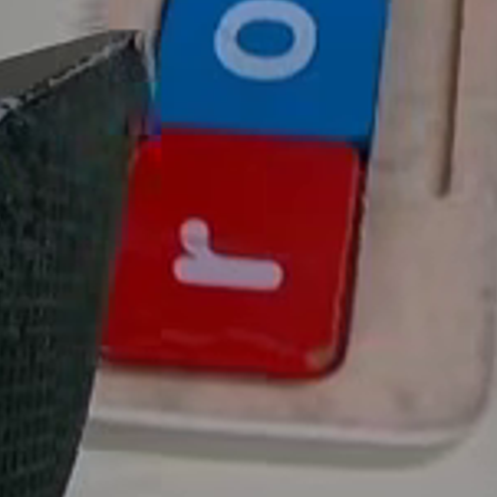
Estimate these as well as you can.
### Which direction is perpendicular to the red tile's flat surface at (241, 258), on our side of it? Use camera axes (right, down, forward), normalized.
(-0.04, -0.34, -0.94)

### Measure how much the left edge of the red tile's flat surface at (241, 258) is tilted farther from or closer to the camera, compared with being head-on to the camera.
Farther from the camera by 3 deg

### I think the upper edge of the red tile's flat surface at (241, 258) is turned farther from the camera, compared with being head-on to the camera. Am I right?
Yes

